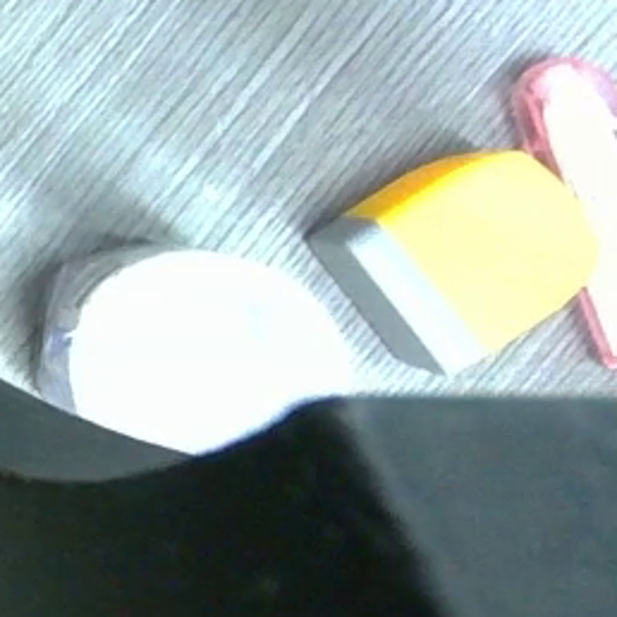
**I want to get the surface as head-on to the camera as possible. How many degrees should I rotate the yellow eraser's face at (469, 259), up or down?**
turn it 5° up

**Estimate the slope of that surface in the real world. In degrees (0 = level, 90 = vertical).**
0°

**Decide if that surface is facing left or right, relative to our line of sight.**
right

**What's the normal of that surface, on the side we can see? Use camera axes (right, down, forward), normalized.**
(0.44, 0.12, -0.89)

